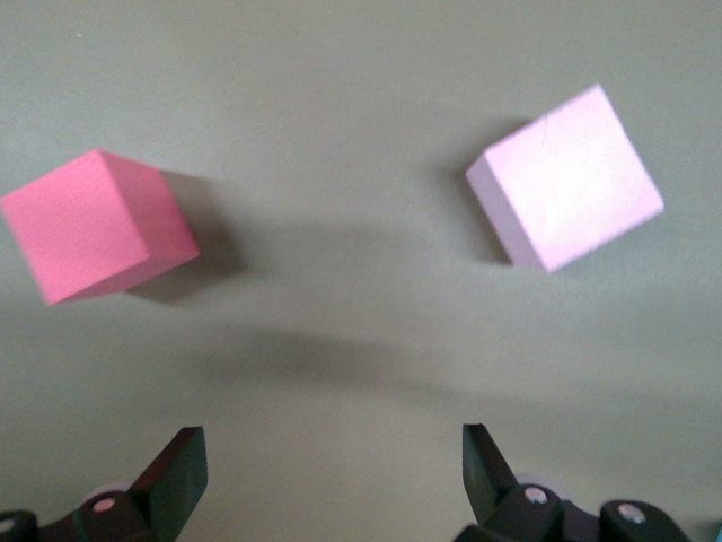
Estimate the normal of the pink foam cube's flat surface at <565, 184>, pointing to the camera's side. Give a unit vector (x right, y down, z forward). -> (-0.07, 0.07, -0.99)
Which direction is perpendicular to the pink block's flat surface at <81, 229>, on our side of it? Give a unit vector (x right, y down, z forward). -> (-0.05, 0.08, -1.00)
